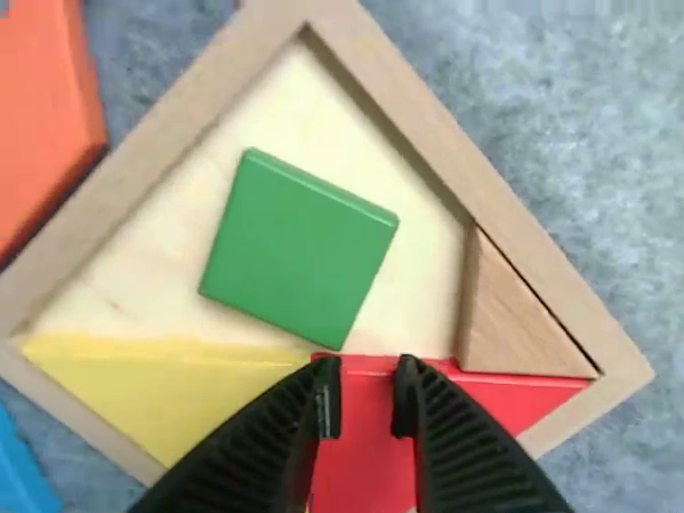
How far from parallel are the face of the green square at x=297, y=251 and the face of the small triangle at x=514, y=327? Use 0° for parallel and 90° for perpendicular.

3°

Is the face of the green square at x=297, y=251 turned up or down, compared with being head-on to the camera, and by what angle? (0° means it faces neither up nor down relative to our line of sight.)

Down by 19°

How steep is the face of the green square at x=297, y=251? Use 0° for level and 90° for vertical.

1°

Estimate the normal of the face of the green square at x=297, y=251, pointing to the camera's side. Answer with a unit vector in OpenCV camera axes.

[-0.06, 0.32, -0.94]

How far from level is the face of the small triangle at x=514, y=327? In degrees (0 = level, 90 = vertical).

2°

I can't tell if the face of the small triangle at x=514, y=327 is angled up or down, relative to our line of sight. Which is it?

Down

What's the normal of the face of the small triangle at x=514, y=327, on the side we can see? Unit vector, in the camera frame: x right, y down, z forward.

[-0.05, 0.27, -0.96]

